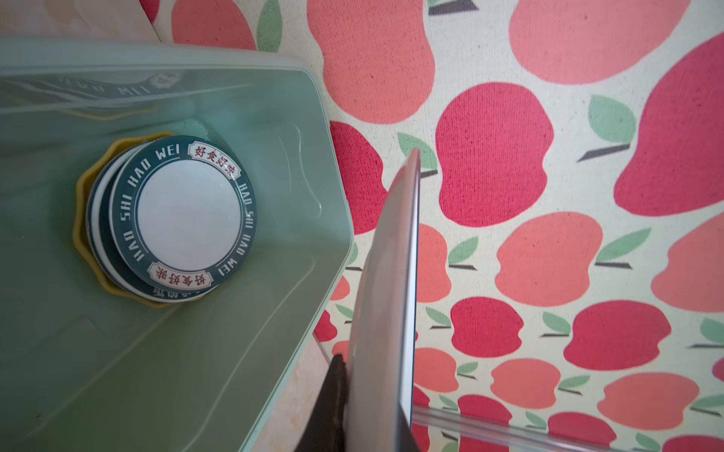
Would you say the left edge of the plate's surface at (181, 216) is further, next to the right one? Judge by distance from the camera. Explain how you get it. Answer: Normal (right, down, forward): x=0.91, y=-0.01, z=-0.41
Result: No
